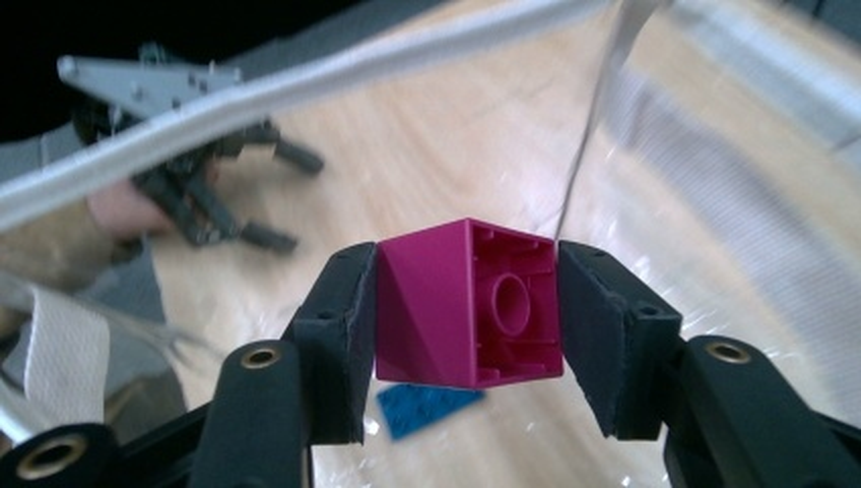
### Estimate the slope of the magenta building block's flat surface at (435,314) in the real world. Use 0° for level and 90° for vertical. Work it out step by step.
Normal (right, down, forward): (-0.62, -0.07, -0.78)
Up: (-0.13, -0.46, -0.88)
Result: 37 deg

